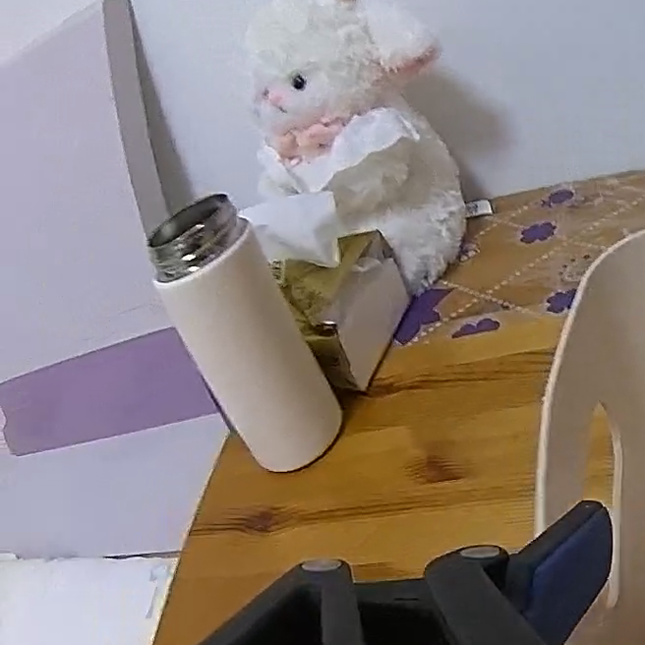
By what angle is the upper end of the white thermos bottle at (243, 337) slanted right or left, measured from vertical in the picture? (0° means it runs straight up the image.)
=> 27° left
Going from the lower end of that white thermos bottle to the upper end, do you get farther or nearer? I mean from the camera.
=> Nearer
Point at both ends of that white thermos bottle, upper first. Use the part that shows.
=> (184, 208) and (313, 460)
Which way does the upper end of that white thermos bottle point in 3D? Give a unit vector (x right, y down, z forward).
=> [-0.40, -0.80, -0.45]
